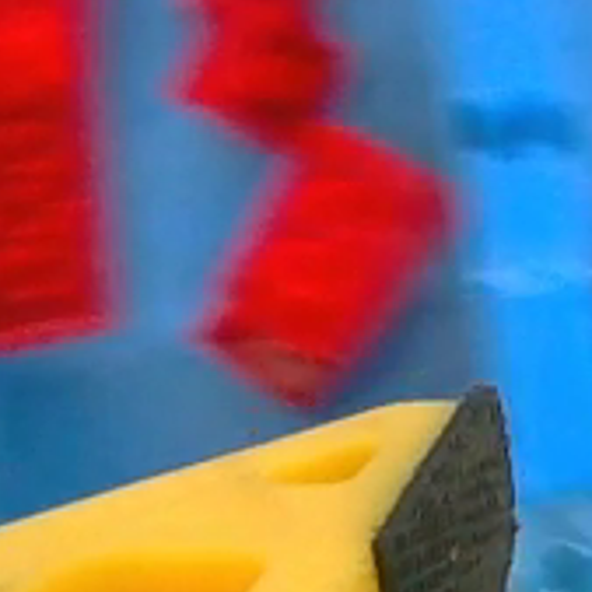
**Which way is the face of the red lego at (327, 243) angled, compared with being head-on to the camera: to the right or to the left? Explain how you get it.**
Normal (right, down, forward): [-0.24, -0.04, -0.97]
Result: Left.

